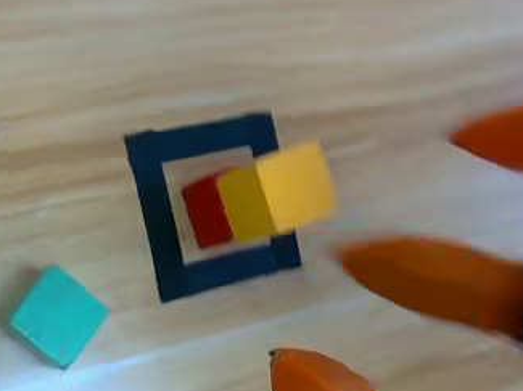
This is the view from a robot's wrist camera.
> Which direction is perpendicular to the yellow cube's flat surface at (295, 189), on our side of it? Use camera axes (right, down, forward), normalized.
[0.52, -0.19, -0.83]
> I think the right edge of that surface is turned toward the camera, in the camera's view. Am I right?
No.
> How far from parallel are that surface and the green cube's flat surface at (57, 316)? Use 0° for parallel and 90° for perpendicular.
1 deg.
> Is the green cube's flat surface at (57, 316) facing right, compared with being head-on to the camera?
Yes.
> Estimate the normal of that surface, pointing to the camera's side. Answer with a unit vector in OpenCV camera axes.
[0.52, -0.20, -0.83]
